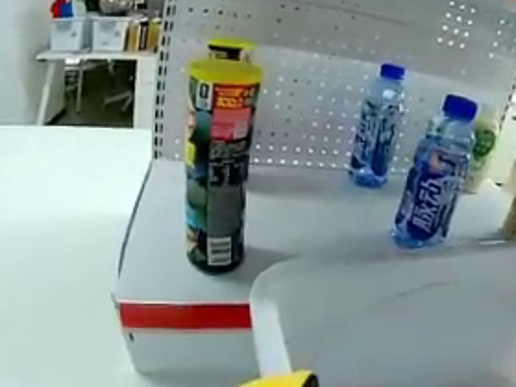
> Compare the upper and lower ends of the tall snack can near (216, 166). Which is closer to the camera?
Upper.
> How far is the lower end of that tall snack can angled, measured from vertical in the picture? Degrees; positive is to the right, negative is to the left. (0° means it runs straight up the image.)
-3
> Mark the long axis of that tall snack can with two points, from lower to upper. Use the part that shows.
(216, 273) and (227, 60)
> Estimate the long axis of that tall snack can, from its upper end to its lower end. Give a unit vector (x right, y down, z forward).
x=-0.08, y=0.87, z=0.49
